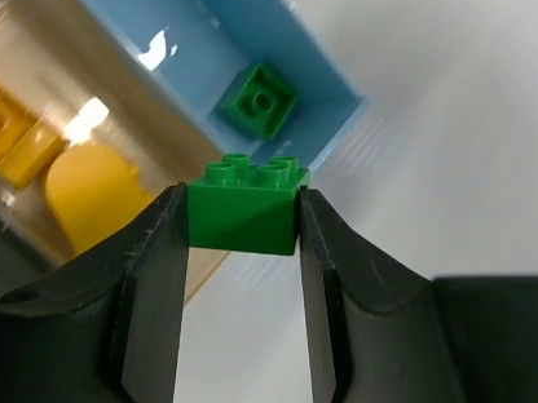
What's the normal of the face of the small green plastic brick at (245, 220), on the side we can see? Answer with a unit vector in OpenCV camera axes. x=-0.16, y=0.33, z=-0.93
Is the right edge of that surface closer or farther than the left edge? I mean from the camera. Closer
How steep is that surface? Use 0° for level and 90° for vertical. 39 degrees
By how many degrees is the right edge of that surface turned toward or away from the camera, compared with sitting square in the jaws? Toward the camera by 10 degrees
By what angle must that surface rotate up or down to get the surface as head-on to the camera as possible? Turn it up by 22 degrees
